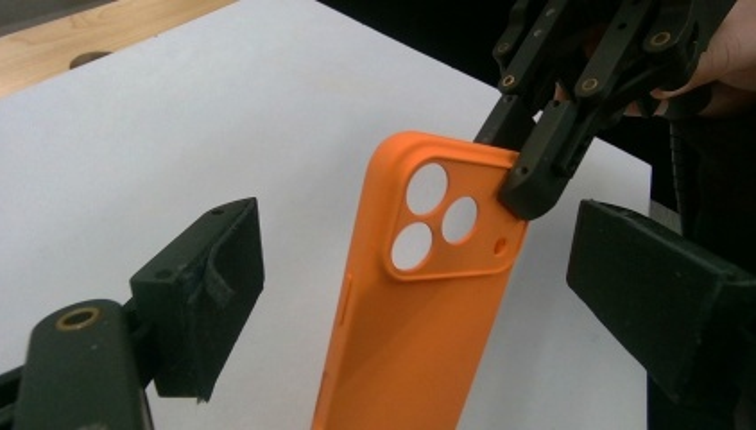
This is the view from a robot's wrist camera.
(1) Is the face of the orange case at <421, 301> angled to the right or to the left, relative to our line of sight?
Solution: To the right.
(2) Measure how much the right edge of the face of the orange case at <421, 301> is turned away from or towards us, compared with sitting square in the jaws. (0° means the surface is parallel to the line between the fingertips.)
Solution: Away from us by 28 deg.
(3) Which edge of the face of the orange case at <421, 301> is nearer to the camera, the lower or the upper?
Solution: The upper edge.
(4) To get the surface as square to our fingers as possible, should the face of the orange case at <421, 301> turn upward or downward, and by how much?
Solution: Turn it upward by 5 deg.
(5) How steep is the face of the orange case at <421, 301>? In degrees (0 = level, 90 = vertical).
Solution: 58 deg.
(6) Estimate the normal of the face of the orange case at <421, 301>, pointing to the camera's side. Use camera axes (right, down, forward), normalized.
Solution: [0.47, 0.34, -0.81]
